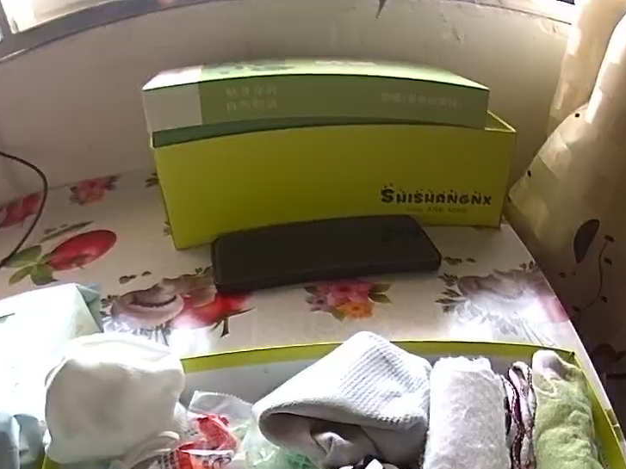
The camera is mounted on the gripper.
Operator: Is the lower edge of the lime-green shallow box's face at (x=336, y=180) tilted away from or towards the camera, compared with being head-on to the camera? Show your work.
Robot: Normal (right, down, forward): x=0.14, y=0.49, z=-0.86
Result: away from the camera
